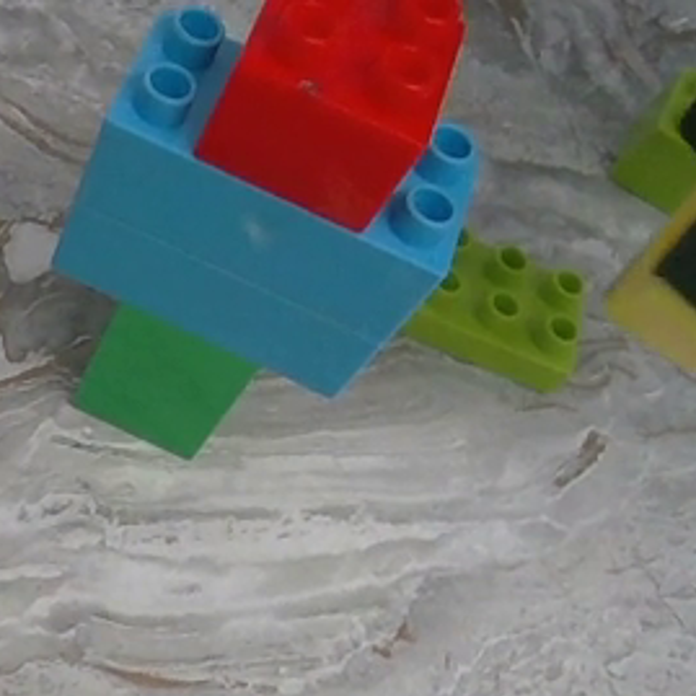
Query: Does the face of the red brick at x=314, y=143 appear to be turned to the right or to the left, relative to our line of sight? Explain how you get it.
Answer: Normal (right, down, forward): (-0.17, 0.68, -0.72)
Result: left
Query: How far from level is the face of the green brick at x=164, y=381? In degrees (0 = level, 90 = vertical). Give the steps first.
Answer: Normal (right, down, forward): (-0.16, 0.68, -0.71)
Up: (0.46, -0.56, -0.69)
Result: 88°
